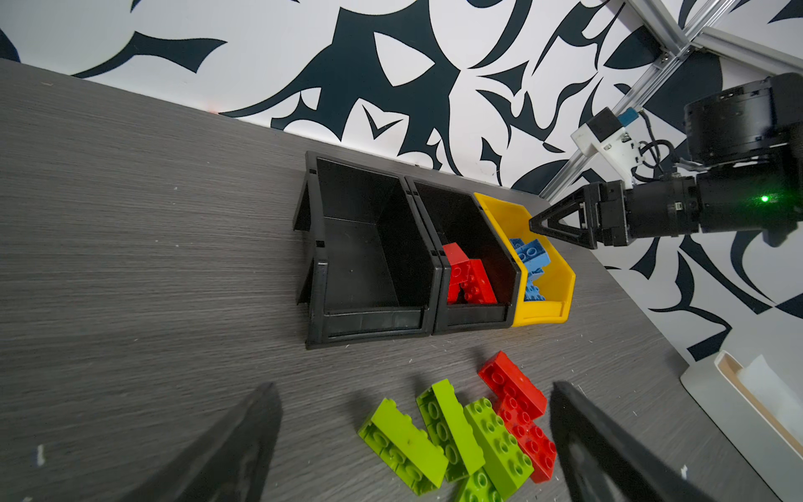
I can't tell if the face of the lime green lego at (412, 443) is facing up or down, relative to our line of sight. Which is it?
up
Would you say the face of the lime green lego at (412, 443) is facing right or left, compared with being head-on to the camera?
right
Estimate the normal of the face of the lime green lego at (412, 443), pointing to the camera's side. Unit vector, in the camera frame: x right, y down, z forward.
(0.41, -0.65, -0.65)
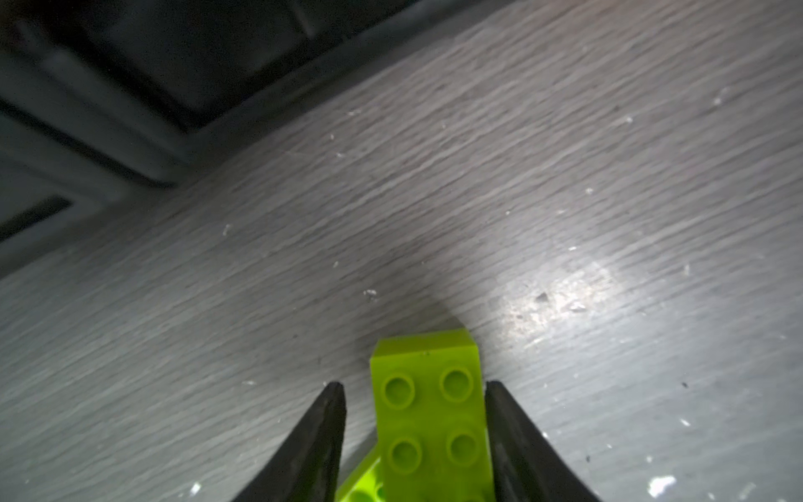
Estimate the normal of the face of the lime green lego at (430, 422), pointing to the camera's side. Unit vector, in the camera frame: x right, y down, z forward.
(-0.09, -0.06, -0.99)
